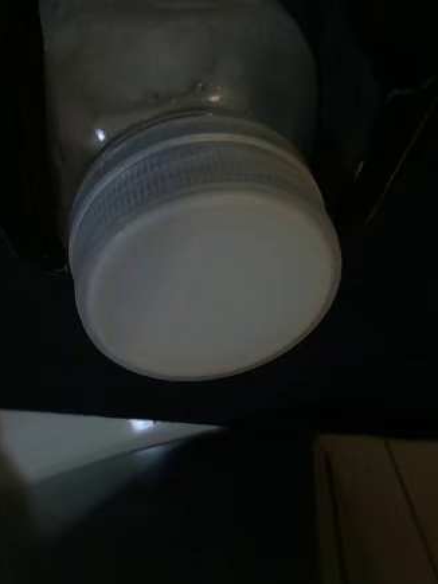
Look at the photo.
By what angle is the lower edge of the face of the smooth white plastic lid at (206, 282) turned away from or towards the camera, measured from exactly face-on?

away by 37 degrees

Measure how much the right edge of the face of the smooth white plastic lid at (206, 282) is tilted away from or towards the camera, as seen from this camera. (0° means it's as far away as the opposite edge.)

away by 13 degrees

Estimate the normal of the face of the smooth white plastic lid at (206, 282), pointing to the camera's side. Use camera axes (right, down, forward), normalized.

[0.19, 0.61, -0.77]

